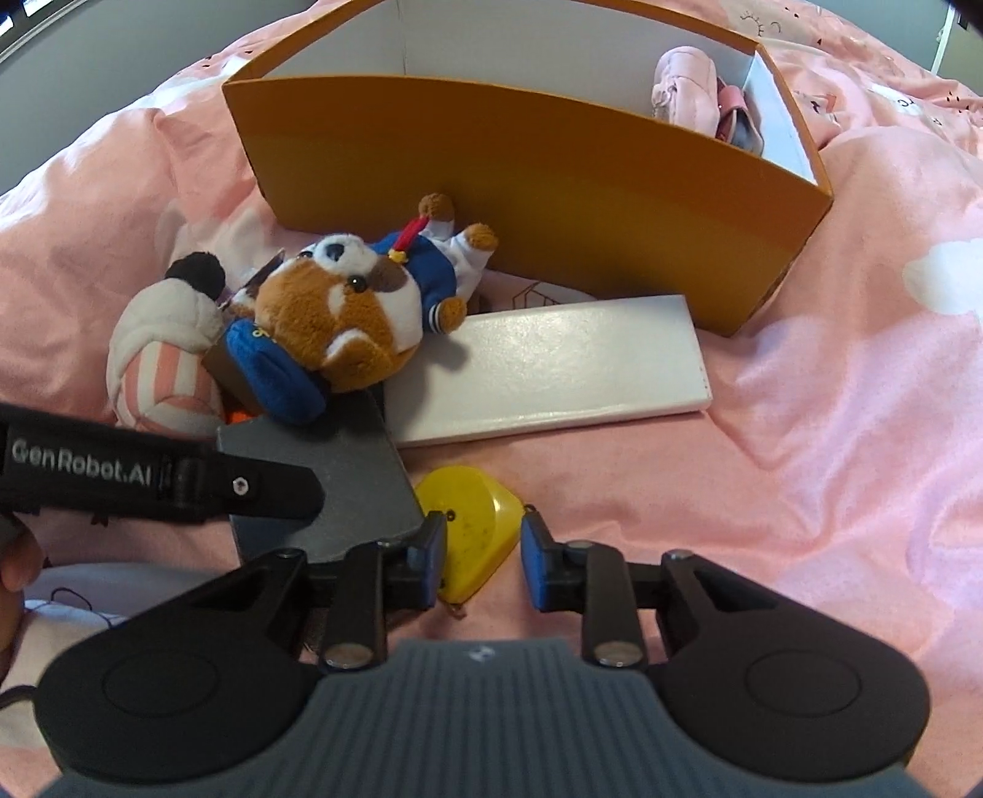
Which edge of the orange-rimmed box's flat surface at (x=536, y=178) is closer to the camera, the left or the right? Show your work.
Normal (right, down, forward): [-0.30, 0.85, -0.44]
Result: The right edge.

